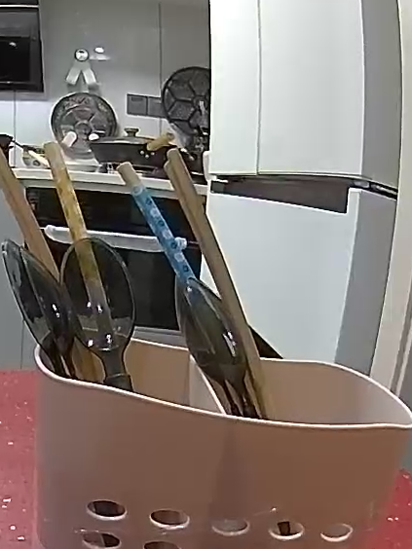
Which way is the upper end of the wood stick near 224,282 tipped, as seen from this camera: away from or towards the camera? away
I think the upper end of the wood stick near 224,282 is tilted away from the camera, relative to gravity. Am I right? yep
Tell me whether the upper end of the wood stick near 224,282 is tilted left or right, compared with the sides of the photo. left
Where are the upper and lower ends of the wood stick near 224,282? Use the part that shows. 166,151 and 270,418
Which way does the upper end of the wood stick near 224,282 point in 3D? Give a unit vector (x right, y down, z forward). (-0.33, -0.90, 0.28)
